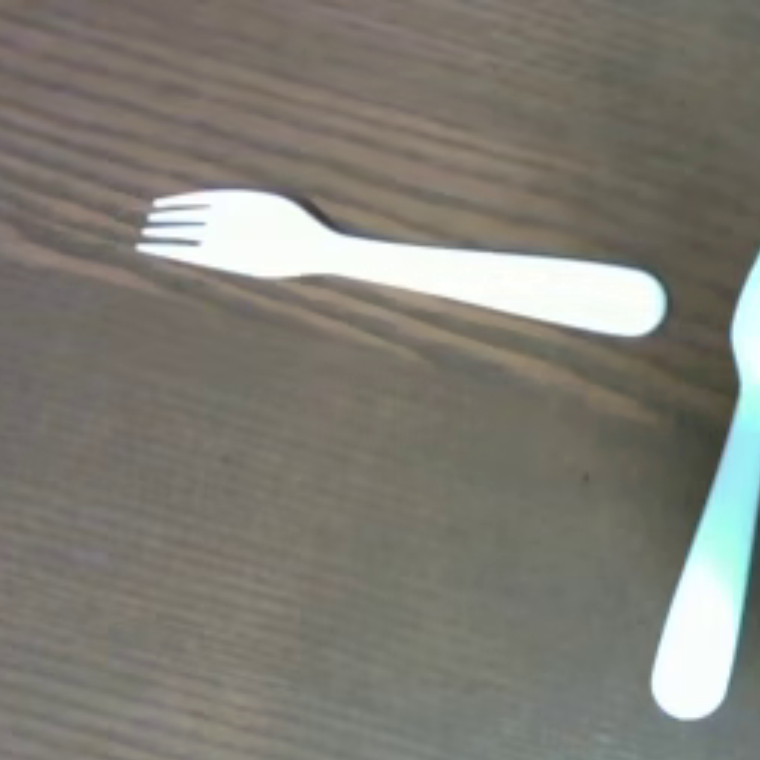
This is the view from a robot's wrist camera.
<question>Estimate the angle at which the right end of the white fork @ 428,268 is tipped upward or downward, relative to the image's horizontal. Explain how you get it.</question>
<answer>Ends: right 664,311; left 137,215
Result: 10° downward</answer>
